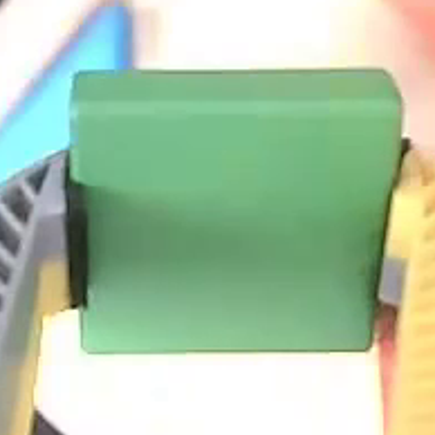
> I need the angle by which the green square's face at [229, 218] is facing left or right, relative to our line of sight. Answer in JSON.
{"direction": "right", "degrees": 3}
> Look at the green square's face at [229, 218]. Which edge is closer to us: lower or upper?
The upper edge.
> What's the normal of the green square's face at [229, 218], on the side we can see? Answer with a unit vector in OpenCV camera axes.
(0.03, 0.55, -0.83)
